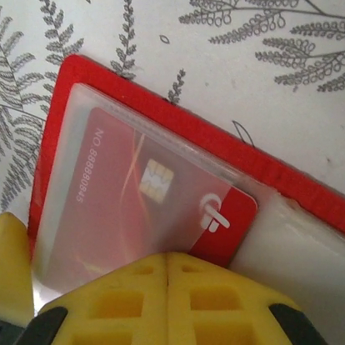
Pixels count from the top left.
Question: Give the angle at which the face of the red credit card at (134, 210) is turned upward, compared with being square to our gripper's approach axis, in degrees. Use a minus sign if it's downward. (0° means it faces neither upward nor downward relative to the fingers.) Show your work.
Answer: Normal (right, down, forward): (-0.49, 0.26, -0.83)
Fingers: (-0.03, -0.50, 0.87)
Result: 13

